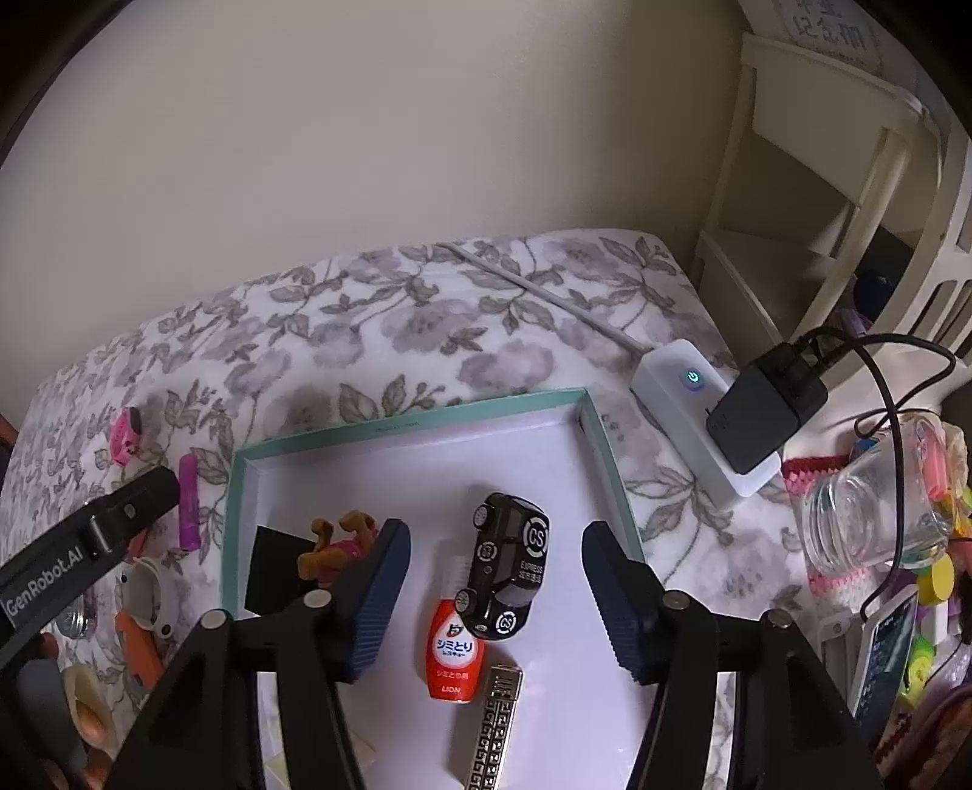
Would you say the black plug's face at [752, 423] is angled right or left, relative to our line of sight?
Left
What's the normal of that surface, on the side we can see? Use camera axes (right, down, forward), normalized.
[-0.89, 0.42, -0.17]
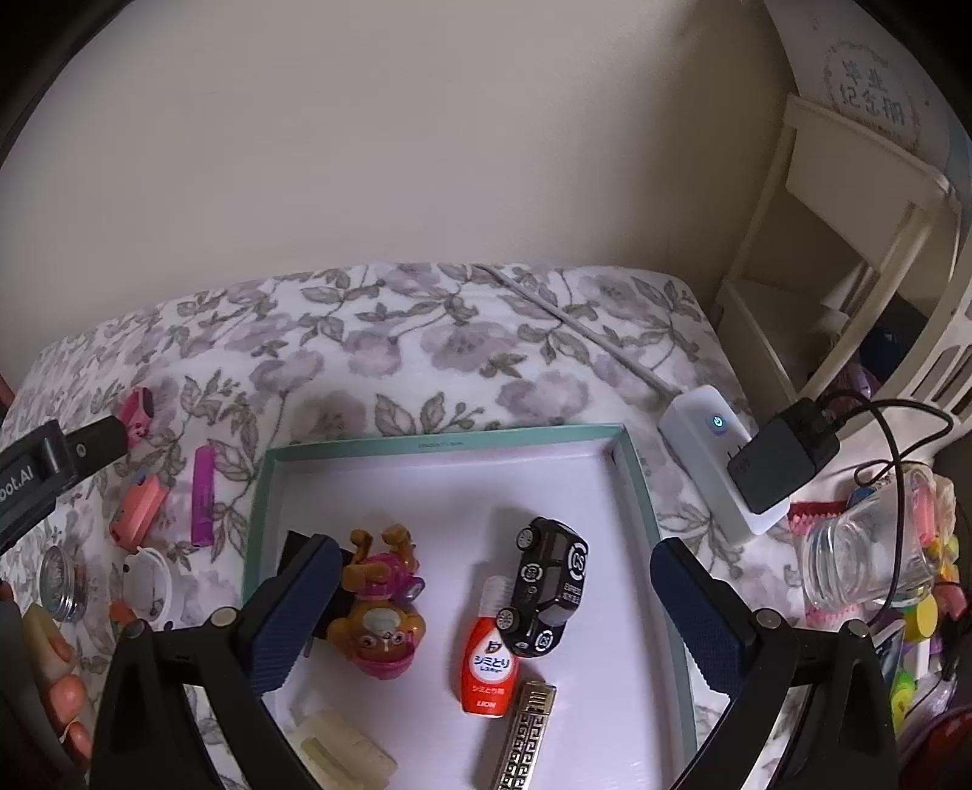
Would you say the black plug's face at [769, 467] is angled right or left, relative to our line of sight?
Left
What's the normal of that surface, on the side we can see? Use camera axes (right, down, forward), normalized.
[-0.92, 0.33, -0.22]
